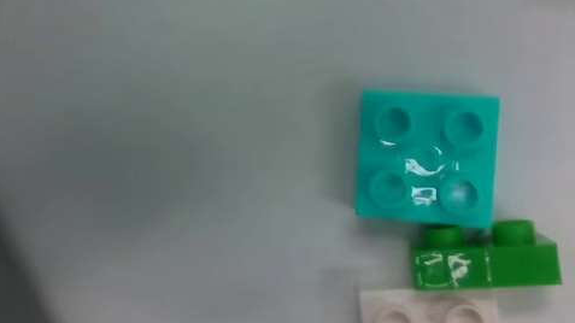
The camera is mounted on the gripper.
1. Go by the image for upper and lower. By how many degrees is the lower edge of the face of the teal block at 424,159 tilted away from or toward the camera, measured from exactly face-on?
4 degrees away from the camera.
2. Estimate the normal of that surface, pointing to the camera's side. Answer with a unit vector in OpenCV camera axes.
(-0.12, 0.07, -0.99)
